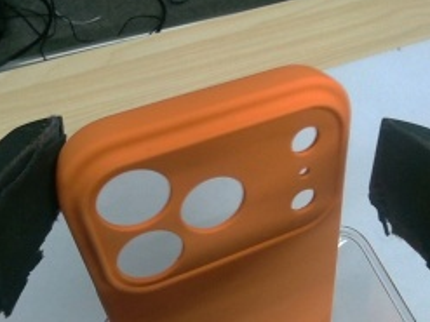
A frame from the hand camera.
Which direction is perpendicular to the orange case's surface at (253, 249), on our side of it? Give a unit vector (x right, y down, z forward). [0.36, 0.56, -0.75]
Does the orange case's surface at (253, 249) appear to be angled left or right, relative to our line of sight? right
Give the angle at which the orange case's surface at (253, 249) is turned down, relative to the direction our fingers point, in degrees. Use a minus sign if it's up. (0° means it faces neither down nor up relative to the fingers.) 10
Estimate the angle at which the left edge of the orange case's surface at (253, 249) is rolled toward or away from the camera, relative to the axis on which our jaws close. 18° toward
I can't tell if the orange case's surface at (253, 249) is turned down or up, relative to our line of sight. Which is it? down
